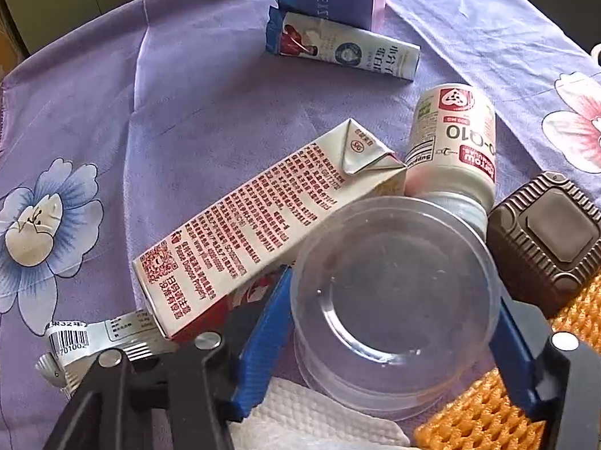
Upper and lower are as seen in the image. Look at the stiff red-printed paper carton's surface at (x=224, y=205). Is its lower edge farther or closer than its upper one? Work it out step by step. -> Normal (right, down, forward): [-0.13, -0.45, -0.88]
Result: Closer
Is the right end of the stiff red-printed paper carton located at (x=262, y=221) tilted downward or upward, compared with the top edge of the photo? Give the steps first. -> Ends: right (x=386, y=138); left (x=142, y=308)
Result: Up
